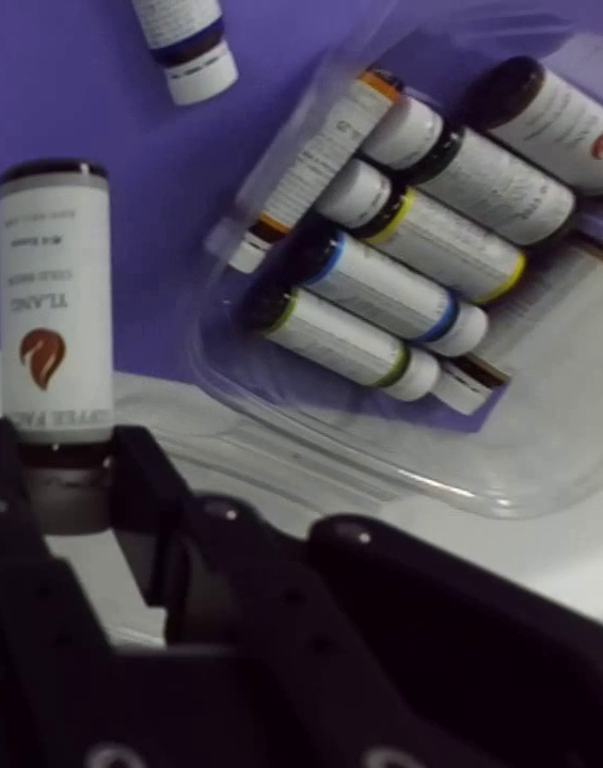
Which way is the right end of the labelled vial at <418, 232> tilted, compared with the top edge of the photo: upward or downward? Down
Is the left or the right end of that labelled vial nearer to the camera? Left
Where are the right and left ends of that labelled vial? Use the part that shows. <512, 288> and <333, 181>
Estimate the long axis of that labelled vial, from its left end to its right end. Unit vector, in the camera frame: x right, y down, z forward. x=0.72, y=0.43, z=0.54
